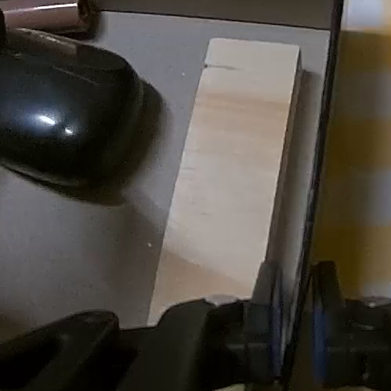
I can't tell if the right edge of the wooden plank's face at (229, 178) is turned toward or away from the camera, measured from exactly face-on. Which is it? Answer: toward
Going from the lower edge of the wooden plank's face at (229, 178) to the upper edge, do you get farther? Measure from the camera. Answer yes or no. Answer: yes
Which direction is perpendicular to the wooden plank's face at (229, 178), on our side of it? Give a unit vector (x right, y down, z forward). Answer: [-0.21, -0.30, -0.93]
